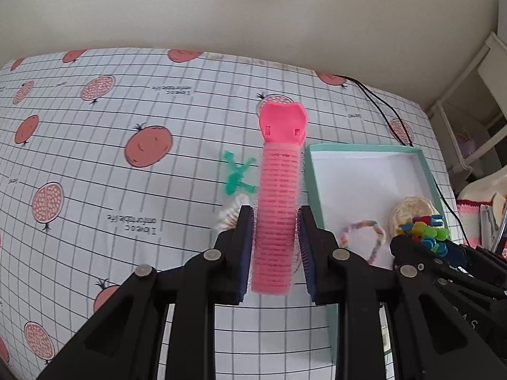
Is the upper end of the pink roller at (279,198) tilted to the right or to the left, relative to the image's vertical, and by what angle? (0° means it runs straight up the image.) 5° right
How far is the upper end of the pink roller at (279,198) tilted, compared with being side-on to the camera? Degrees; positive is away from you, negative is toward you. 7
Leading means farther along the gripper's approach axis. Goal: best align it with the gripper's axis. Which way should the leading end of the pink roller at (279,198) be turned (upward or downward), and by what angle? turn it 58° down
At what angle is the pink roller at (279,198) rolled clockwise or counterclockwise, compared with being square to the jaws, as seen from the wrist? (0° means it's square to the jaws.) 5° CW
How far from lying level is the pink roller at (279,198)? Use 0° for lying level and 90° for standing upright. 15°
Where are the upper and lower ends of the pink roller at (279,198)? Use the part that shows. (286,102) and (270,294)
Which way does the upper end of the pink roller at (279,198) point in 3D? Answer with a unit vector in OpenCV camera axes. (0.10, -0.99, 0.12)
